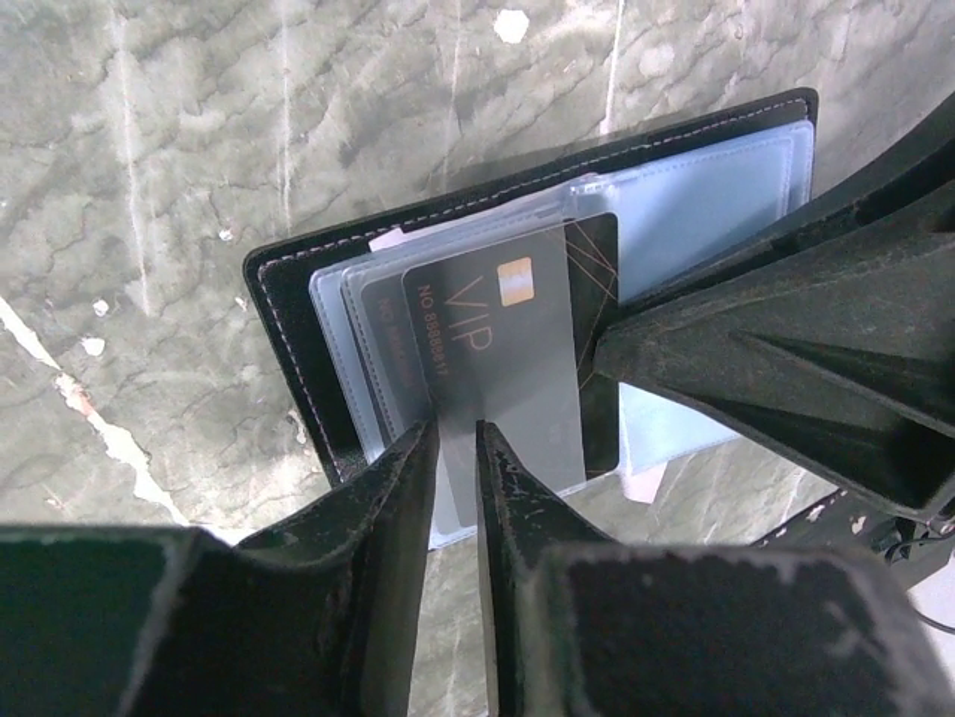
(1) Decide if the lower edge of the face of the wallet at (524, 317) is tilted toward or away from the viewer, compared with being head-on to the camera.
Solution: Away from the viewer.
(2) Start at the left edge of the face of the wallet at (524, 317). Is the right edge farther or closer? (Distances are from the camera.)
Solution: Farther.
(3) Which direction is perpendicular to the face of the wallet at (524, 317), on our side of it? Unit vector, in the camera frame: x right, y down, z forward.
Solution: (0.38, 0.40, -0.83)
